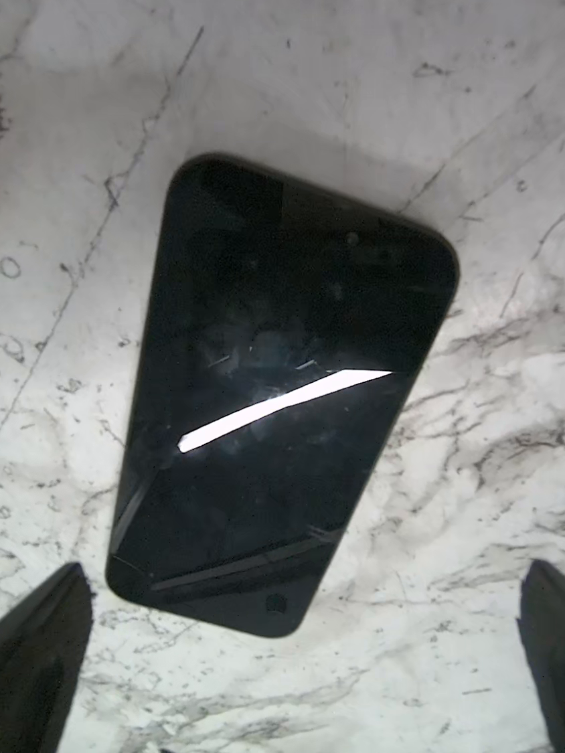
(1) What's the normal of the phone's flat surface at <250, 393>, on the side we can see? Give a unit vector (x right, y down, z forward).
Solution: [-0.07, 0.49, -0.87]
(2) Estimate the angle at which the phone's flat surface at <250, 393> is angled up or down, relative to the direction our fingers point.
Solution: 1° up
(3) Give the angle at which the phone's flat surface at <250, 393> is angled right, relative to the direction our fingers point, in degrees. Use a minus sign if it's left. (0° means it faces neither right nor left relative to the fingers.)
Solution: -1
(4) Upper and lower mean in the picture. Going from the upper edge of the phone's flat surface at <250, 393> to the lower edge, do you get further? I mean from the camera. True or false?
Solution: True
